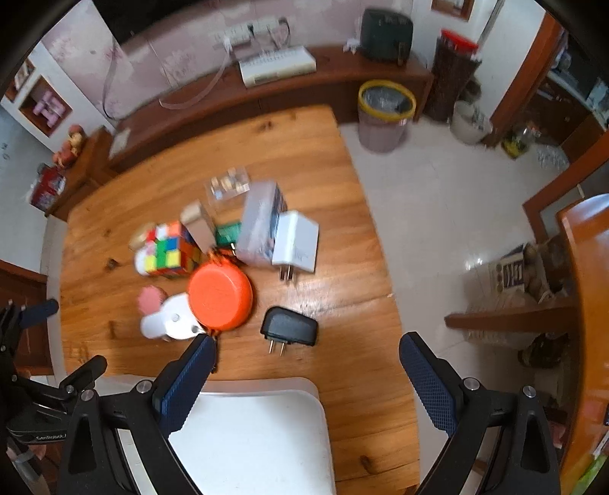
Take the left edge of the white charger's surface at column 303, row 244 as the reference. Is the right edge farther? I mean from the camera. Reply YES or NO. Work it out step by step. Normal (right, down, forward): [0.74, -0.09, -0.67]
Result: YES
